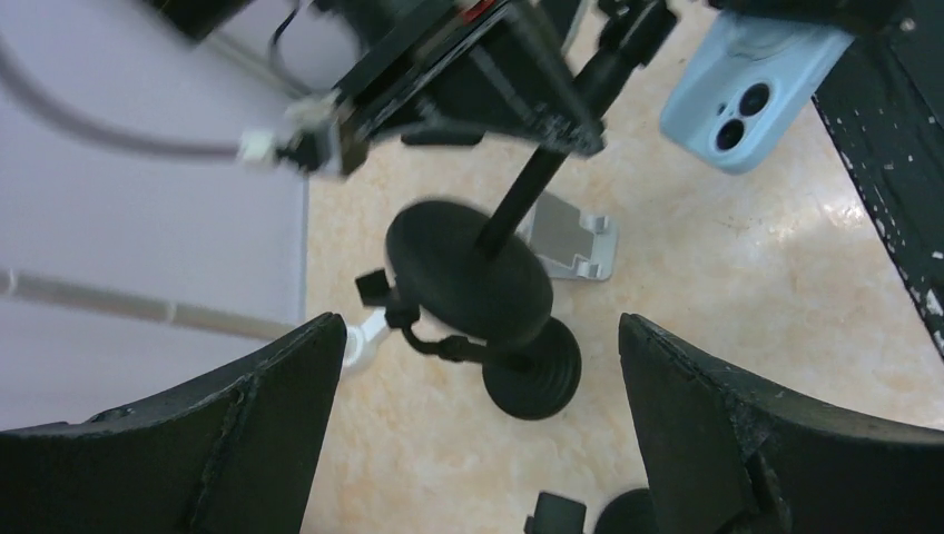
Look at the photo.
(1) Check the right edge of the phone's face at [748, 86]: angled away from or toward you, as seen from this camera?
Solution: Toward
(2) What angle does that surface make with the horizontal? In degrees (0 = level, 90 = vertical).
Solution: 28 degrees
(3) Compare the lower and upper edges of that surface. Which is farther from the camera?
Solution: Upper
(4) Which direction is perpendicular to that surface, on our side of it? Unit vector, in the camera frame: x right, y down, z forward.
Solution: [-0.89, -0.23, -0.40]
